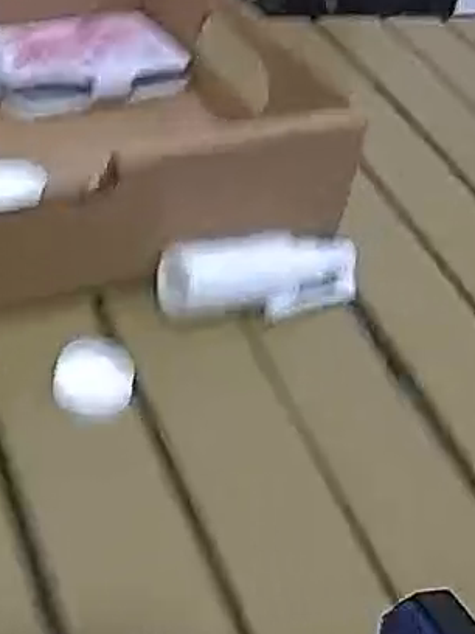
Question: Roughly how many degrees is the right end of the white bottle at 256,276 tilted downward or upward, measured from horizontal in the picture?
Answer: Up by 4°

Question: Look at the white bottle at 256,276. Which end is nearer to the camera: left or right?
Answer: Left

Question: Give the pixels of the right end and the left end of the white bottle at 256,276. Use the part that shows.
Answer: 357,269 and 154,284

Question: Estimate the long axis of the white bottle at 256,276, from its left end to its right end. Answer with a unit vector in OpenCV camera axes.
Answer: (0.83, -0.08, 0.55)

